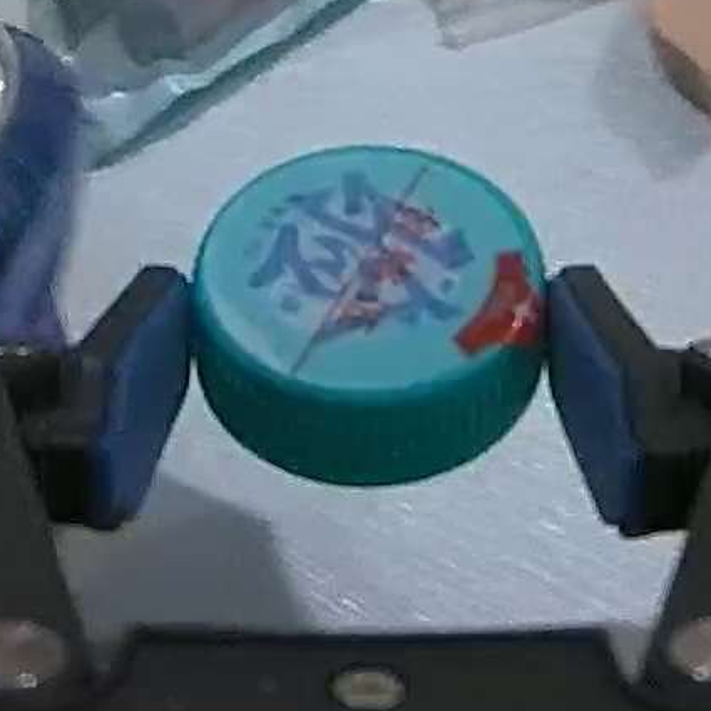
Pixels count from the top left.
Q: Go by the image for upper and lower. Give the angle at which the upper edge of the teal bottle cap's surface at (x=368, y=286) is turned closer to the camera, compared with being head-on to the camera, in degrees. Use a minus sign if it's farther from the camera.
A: -43
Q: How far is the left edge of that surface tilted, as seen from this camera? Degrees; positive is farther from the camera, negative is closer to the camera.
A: 5
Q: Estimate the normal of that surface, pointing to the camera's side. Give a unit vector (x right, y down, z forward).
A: (-0.07, -0.65, -0.76)
